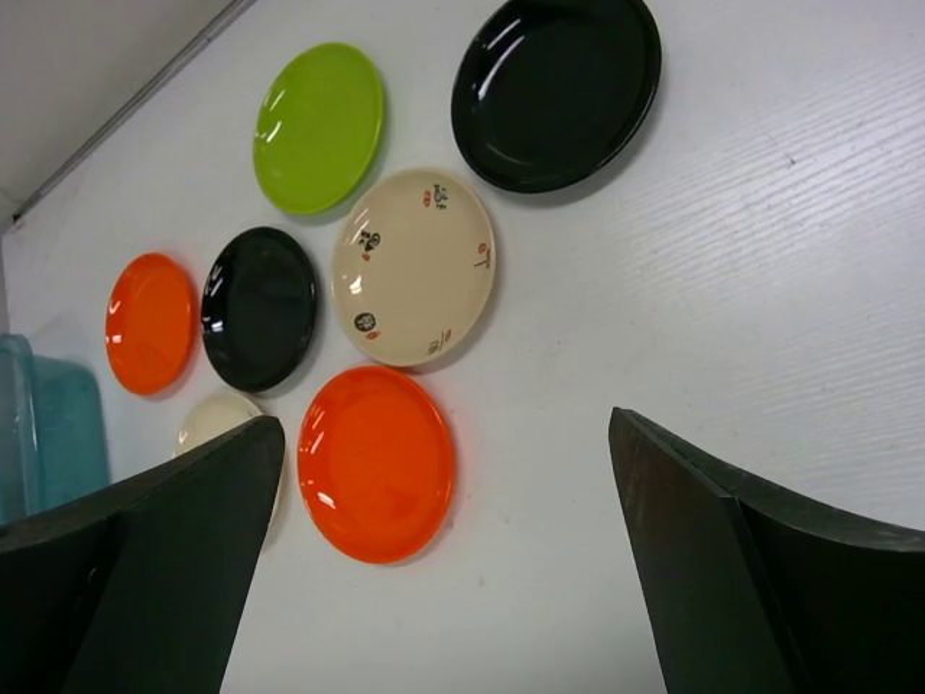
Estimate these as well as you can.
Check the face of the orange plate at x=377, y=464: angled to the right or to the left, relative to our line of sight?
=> To the left.
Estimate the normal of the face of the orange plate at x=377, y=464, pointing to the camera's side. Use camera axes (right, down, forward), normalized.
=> (-0.49, -0.07, -0.87)
